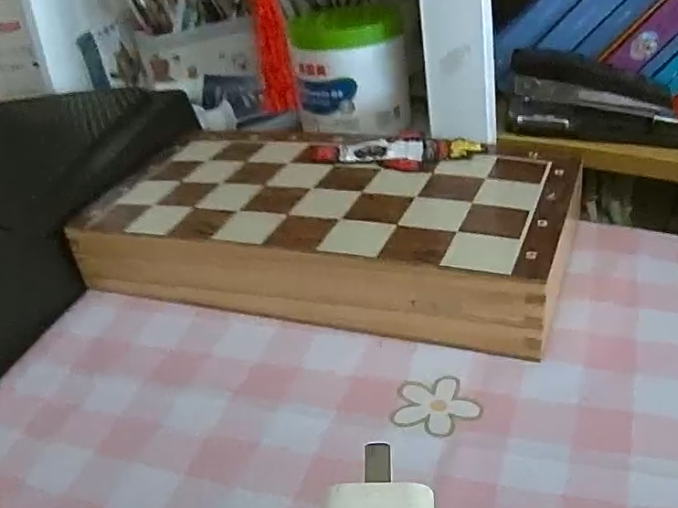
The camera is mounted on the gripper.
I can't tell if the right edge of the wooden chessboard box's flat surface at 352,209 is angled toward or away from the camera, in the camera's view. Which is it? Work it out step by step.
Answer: Normal (right, down, forward): (-0.13, -0.84, -0.53)
Result: Toward the camera
